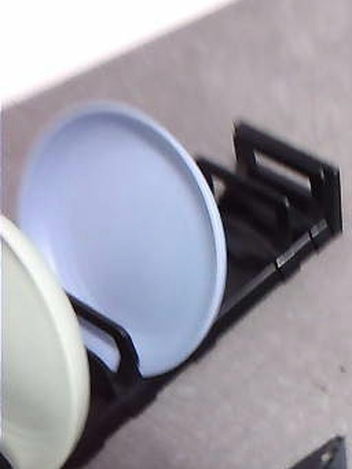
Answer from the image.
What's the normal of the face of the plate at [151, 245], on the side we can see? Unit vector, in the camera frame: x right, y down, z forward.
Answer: (-0.57, -0.01, -0.82)
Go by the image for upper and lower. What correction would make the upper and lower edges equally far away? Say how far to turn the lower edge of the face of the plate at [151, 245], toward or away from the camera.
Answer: 0°
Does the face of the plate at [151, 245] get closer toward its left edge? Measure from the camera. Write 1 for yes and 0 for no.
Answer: 0
